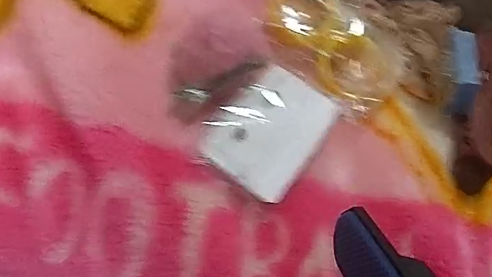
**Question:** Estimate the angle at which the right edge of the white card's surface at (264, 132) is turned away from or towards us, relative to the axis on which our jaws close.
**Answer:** 4 degrees away

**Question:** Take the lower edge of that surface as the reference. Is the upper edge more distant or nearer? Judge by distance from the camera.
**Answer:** More distant

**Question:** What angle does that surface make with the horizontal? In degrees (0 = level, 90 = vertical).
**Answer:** 2 degrees

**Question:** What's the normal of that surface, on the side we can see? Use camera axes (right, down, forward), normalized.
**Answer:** x=0.27, y=-0.44, z=-0.86

